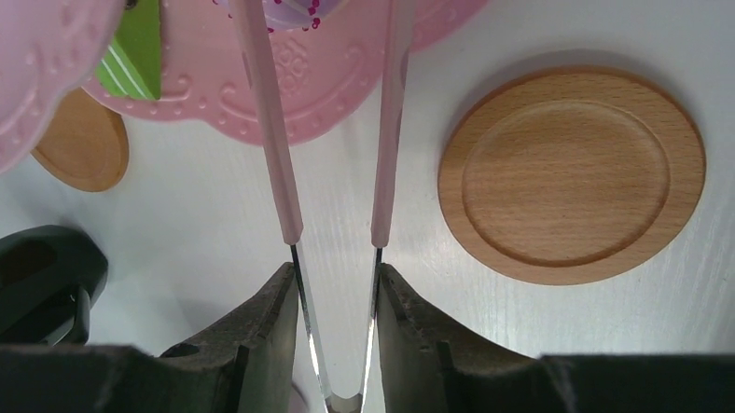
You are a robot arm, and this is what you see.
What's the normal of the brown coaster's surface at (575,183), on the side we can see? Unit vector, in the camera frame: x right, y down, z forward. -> x=-0.30, y=0.46, z=-0.83
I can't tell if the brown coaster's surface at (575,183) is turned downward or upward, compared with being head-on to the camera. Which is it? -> downward
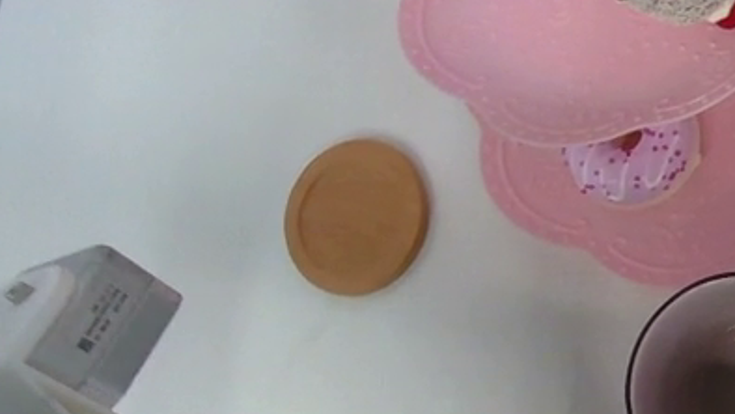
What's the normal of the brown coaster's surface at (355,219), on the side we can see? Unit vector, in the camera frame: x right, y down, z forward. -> x=-0.60, y=-0.27, z=-0.76
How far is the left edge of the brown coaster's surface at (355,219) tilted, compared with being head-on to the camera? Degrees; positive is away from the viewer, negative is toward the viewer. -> 39
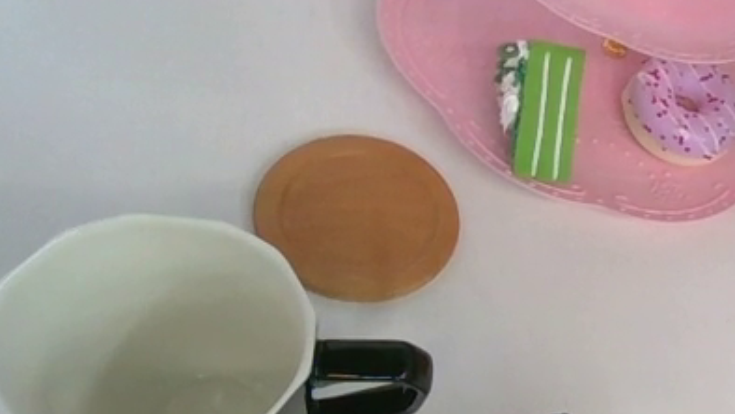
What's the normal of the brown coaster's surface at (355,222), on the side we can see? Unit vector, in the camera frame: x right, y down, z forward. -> x=0.00, y=-0.51, z=-0.86
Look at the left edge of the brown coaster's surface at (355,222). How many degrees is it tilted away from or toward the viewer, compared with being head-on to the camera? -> away from the viewer by 1°
